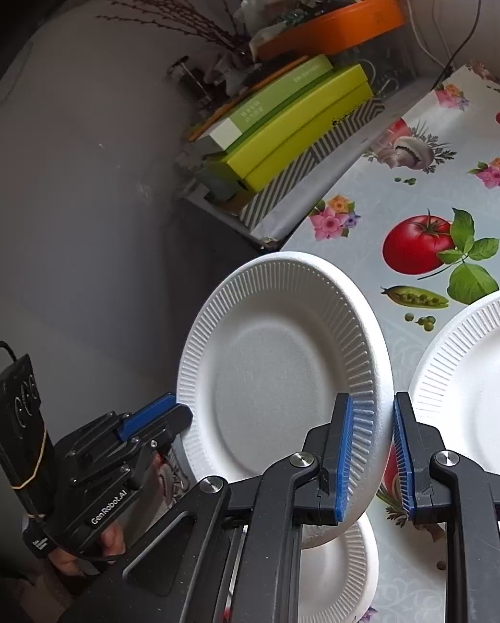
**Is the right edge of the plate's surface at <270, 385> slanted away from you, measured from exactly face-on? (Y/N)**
N

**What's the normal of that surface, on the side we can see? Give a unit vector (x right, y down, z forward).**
[-0.75, -0.19, -0.63]

